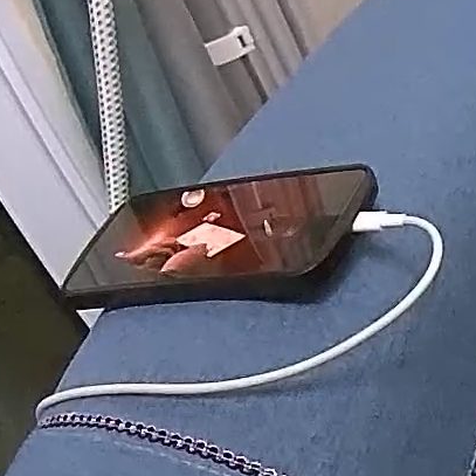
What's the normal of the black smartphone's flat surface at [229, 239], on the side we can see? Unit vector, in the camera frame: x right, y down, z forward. [-0.42, -0.76, -0.50]
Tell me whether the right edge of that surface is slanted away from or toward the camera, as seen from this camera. toward the camera
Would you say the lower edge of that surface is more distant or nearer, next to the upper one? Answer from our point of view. nearer
